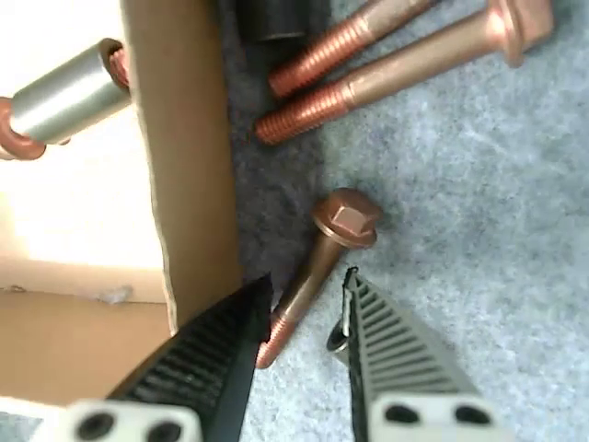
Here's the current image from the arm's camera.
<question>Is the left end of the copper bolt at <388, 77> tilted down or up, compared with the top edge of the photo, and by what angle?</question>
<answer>24° down</answer>
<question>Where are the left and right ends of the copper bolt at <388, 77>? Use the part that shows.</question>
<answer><256, 135> and <551, 6></answer>
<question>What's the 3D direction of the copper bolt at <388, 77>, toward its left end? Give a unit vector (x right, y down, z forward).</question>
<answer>[-0.86, 0.28, 0.42]</answer>
